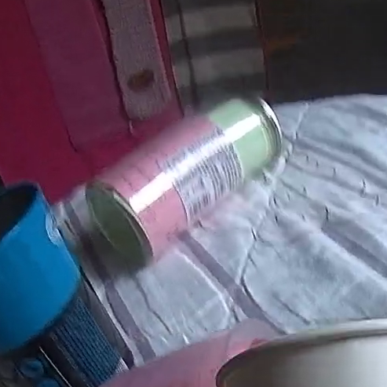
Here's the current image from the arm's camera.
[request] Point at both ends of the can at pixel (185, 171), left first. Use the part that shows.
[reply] (100, 235) and (273, 112)
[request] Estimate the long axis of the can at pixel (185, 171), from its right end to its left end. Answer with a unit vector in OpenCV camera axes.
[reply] [-0.72, 0.53, -0.45]
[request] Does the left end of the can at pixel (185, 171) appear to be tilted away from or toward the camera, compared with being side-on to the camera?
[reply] toward the camera
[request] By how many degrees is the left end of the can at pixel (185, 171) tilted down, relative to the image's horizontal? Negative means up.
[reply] 36
